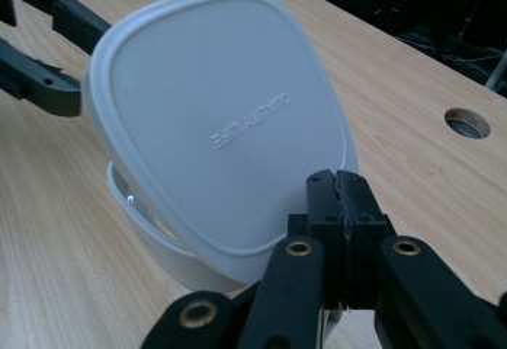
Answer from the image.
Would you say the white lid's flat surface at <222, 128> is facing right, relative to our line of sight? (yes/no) Yes.
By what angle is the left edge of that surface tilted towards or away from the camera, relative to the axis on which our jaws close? Towards by 34 degrees.
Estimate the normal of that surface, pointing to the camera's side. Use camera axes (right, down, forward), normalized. [0.42, -0.03, -0.91]
